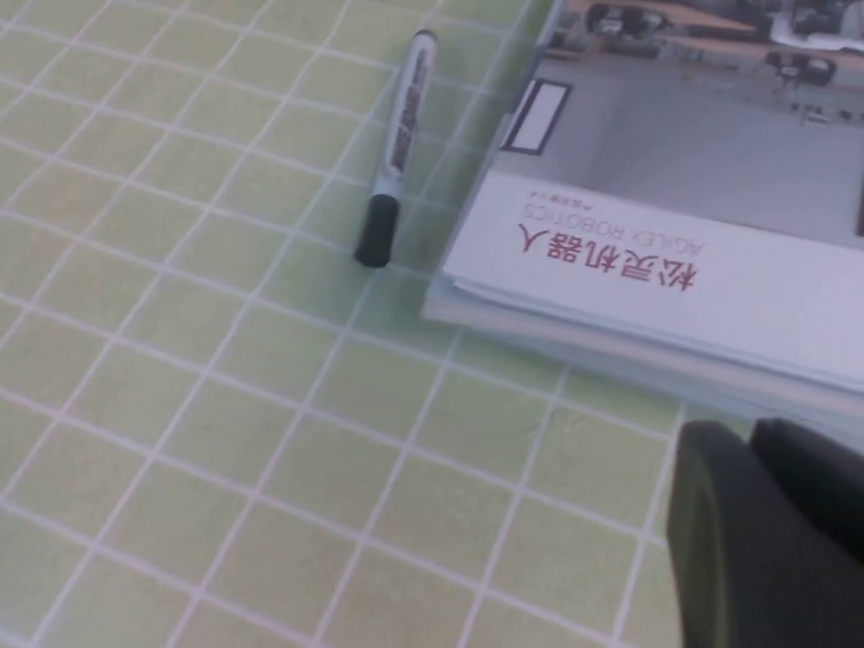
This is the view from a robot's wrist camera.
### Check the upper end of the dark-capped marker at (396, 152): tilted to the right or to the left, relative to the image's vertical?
Right.

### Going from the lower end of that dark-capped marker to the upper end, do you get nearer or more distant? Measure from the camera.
More distant.

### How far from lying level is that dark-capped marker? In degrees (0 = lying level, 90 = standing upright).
0 deg.

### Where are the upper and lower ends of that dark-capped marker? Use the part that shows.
(424, 29) and (370, 267)

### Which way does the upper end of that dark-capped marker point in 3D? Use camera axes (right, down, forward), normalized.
(0.15, -0.84, 0.52)

